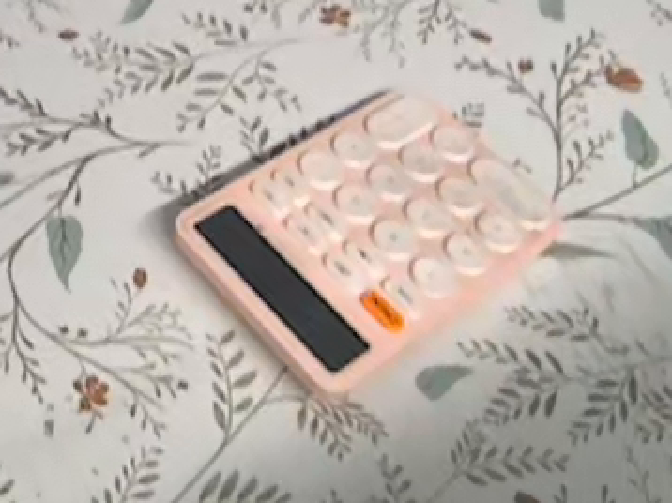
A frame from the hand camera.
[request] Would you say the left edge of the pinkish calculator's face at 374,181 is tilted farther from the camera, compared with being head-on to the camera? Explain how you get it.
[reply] Normal (right, down, forward): x=0.26, y=-0.63, z=-0.73
Result: No.
